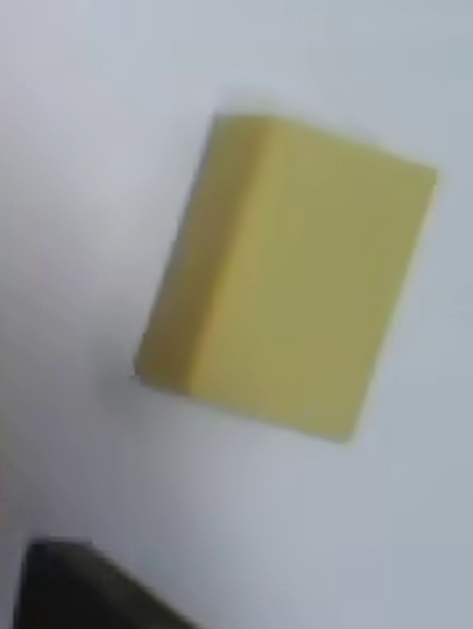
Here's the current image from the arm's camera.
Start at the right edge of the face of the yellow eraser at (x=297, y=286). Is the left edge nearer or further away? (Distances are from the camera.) Nearer
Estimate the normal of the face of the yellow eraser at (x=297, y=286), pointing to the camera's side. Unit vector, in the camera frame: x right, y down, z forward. x=0.51, y=0.16, z=-0.84
